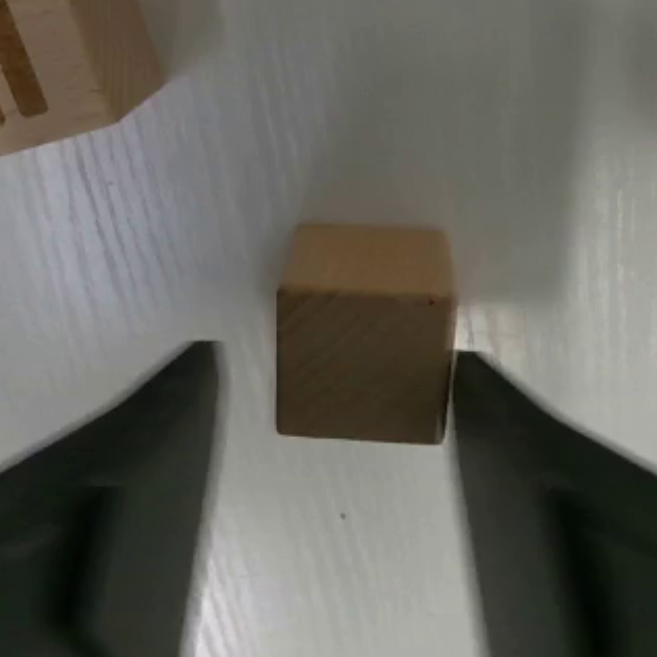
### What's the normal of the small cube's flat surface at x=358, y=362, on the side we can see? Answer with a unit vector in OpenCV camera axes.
[-0.13, 0.46, -0.88]

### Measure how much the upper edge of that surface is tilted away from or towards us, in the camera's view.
30° towards us.

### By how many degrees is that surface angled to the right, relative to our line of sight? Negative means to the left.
-7

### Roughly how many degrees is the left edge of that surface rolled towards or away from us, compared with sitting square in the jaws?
7° away from us.

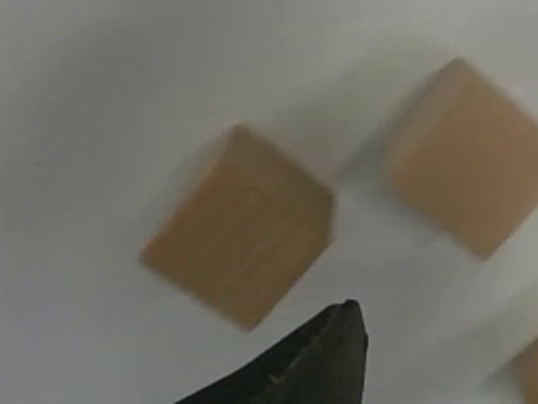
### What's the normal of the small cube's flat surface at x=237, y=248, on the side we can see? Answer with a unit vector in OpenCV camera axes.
[-0.15, 0.32, -0.94]

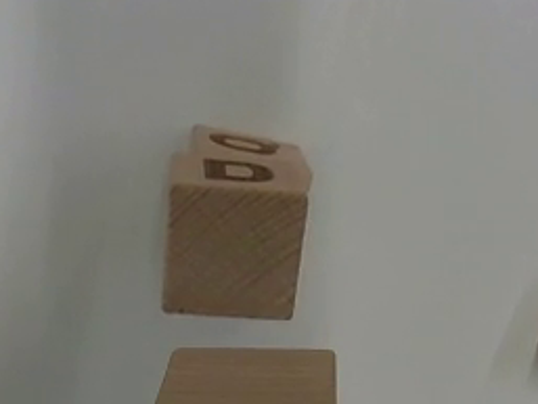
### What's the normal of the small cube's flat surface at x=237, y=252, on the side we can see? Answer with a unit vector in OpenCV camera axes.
[0.07, 0.29, -0.95]

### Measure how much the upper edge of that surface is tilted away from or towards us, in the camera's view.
20° towards us.

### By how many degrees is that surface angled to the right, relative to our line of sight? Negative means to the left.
2

